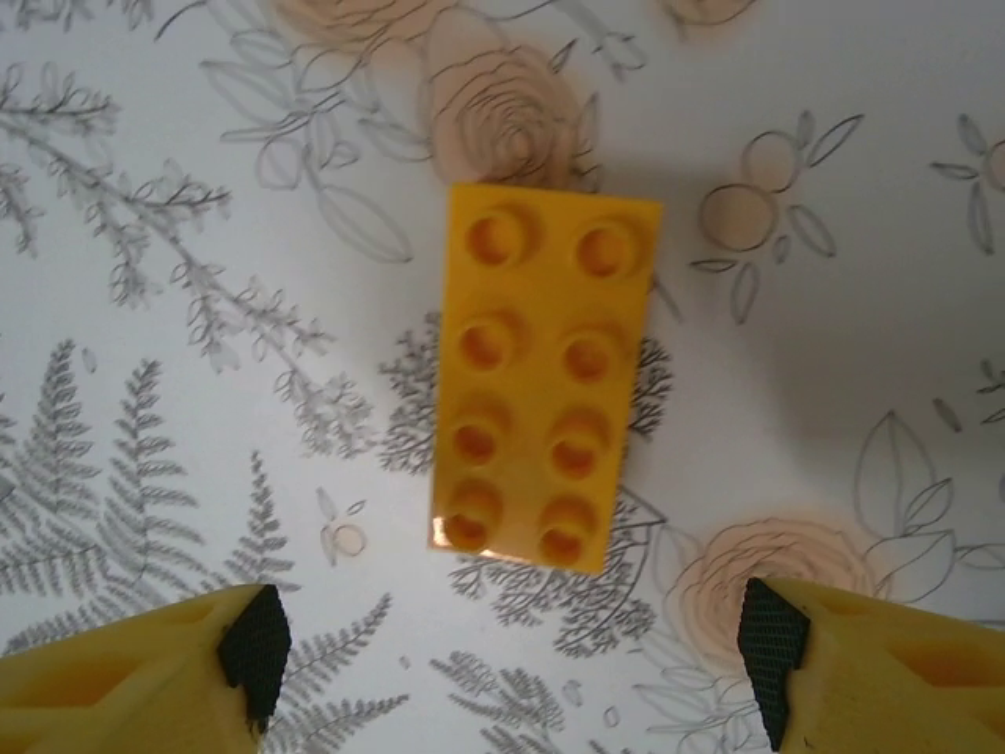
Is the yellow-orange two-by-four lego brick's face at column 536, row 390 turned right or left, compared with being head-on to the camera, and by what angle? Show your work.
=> Normal (right, down, forward): x=-0.14, y=0.28, z=-0.95
Result: 5° left.
